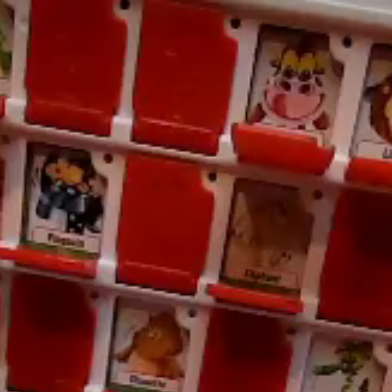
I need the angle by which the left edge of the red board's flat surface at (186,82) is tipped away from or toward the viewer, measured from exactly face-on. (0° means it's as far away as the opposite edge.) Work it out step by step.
Normal (right, down, forward): x=-0.10, y=-0.01, z=-0.99
Result: 6° away from the viewer
